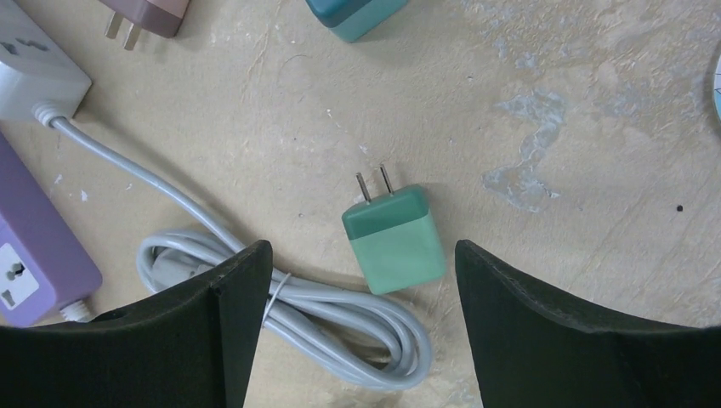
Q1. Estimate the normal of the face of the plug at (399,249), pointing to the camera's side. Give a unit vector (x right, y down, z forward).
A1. [-0.16, 0.24, -0.96]

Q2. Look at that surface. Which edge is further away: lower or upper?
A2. lower

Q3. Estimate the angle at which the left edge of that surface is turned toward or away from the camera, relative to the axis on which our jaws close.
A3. away by 8°

